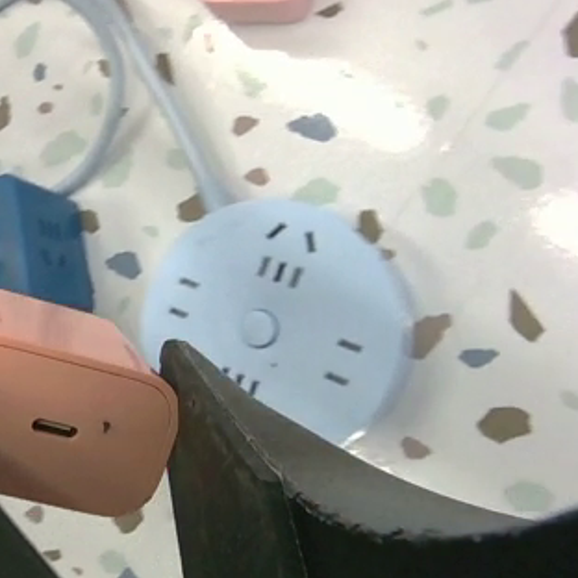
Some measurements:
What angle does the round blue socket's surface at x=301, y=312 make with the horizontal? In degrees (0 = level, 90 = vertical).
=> 0°
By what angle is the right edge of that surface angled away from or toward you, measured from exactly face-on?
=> toward by 15°
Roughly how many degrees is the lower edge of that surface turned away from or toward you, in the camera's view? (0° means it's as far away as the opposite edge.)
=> toward by 4°
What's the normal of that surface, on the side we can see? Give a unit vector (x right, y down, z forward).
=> [-0.28, -0.09, -0.96]
